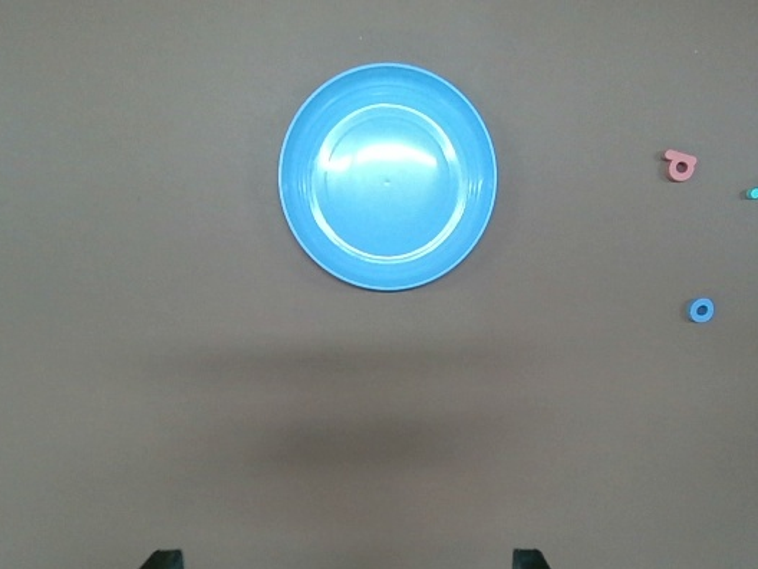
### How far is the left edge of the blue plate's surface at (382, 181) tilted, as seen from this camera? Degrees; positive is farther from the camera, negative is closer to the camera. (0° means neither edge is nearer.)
-3

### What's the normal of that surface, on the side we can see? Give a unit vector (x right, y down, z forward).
(0.05, 0.11, -0.99)

